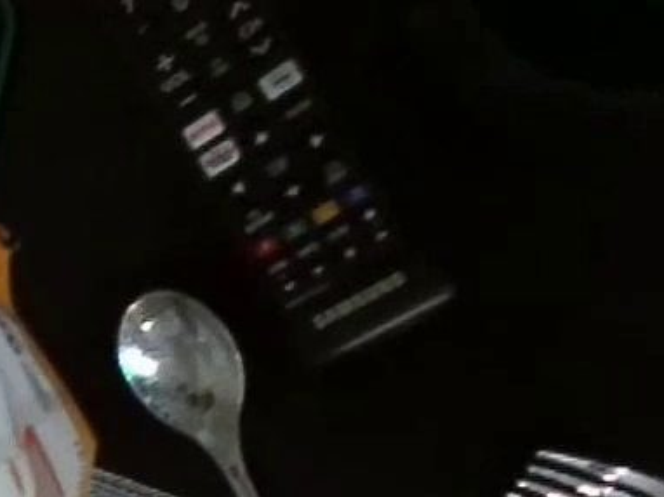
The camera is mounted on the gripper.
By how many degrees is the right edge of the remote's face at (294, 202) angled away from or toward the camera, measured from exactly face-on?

toward by 1 degree

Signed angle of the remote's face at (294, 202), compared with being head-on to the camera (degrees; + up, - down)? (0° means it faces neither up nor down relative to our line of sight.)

2

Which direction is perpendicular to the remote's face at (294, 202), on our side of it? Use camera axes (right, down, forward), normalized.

[0.01, -0.01, -1.00]

